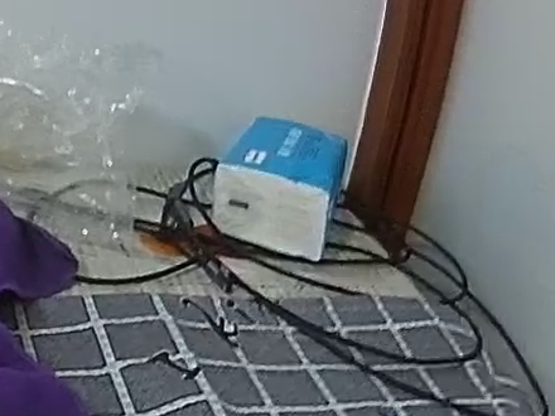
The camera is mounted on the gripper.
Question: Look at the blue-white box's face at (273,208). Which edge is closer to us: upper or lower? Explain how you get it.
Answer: Normal (right, down, forward): x=-0.17, y=0.30, z=-0.94
Result: Upper

